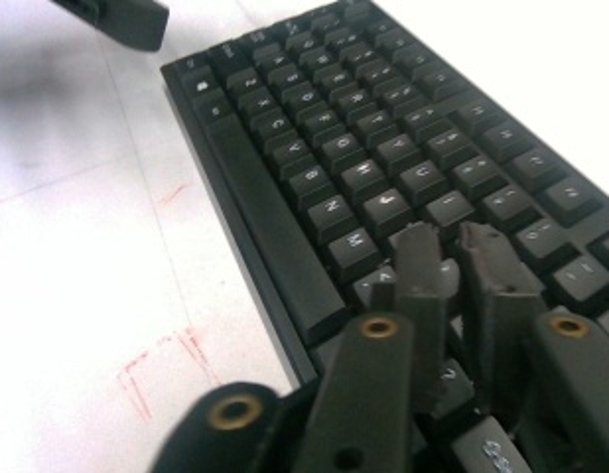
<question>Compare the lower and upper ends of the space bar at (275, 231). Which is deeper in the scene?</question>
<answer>Upper.</answer>
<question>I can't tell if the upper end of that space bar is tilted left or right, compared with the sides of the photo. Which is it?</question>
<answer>Left.</answer>
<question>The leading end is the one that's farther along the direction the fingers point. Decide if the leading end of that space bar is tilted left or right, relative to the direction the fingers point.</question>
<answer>Left.</answer>
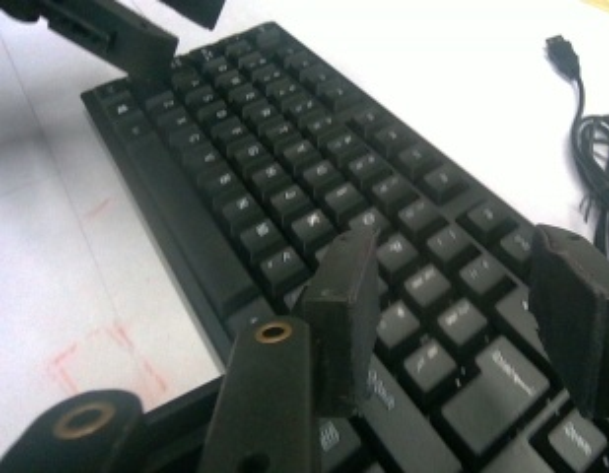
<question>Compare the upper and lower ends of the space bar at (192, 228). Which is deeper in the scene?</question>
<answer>Upper.</answer>
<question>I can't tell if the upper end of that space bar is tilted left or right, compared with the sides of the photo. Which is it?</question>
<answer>Left.</answer>
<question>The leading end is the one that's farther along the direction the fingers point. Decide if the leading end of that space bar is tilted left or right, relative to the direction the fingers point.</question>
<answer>Left.</answer>
